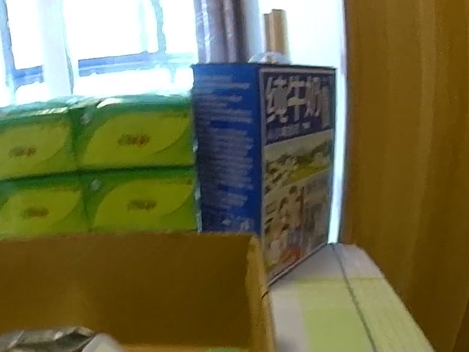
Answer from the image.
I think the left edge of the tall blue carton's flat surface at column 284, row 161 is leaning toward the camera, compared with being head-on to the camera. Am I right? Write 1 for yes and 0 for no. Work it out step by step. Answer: Normal (right, down, forward): (0.82, 0.14, -0.55)
Result: 1
